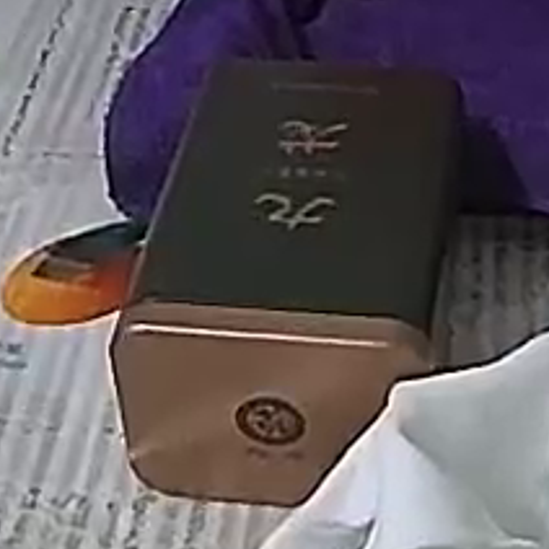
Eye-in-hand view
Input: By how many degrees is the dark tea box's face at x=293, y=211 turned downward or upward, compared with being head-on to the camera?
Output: Up by 50 deg.
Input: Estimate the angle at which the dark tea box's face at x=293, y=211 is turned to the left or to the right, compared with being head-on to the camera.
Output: Left by 5 deg.
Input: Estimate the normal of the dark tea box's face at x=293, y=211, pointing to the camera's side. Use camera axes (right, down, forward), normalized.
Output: (-0.06, -0.74, -0.67)
